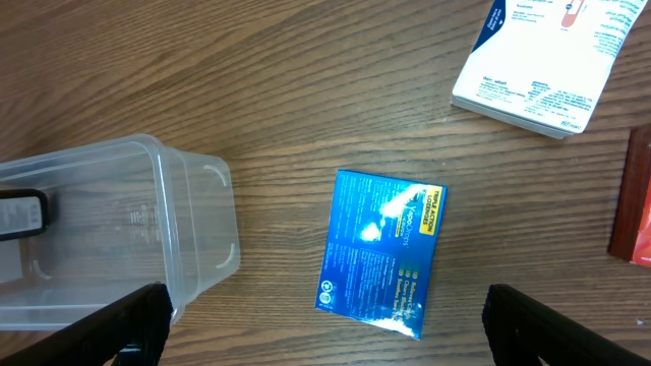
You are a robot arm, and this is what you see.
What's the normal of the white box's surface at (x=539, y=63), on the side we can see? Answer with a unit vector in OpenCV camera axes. (-0.41, 0.00, -0.91)
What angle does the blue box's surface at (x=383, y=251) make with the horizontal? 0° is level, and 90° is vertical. 2°
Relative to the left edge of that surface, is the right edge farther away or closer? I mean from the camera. closer
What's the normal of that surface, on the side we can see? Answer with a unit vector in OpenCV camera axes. (-0.34, 0.01, -0.94)
